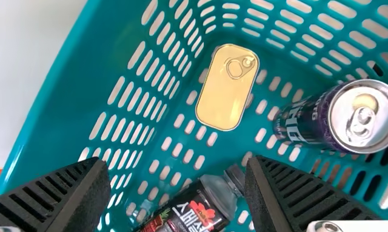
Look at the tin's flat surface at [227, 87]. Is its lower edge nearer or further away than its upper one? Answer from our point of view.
nearer
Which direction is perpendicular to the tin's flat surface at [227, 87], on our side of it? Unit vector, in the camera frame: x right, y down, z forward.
(-0.08, -0.10, -0.99)
